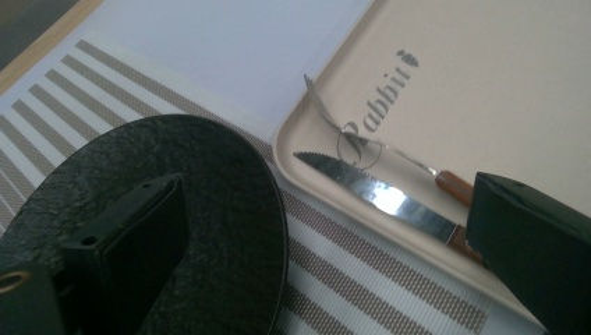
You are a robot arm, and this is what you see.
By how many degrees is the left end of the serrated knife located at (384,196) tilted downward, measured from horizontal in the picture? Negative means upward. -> -29
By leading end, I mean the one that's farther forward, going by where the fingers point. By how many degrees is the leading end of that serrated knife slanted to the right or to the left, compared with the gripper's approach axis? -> Left by 55°
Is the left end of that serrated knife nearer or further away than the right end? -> Further away
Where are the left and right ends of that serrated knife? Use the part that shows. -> (298,149) and (487,253)
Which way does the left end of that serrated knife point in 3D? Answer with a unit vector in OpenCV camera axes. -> (-0.78, -0.46, 0.43)
